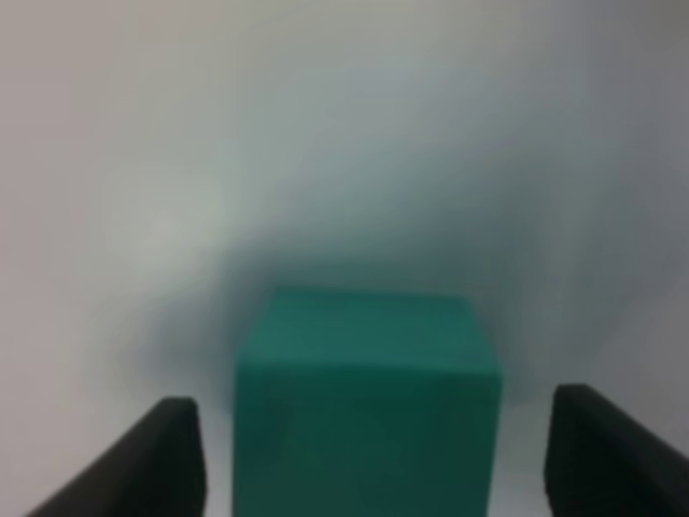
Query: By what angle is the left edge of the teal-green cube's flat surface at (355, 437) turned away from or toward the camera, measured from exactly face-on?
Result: toward the camera by 2 degrees
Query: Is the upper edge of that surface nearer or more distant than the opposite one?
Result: nearer
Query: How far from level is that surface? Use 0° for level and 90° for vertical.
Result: 2 degrees
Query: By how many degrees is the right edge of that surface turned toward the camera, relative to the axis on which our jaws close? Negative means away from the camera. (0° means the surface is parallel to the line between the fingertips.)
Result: 1
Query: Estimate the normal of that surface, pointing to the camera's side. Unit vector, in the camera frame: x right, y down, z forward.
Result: (0.02, 0.16, -0.99)
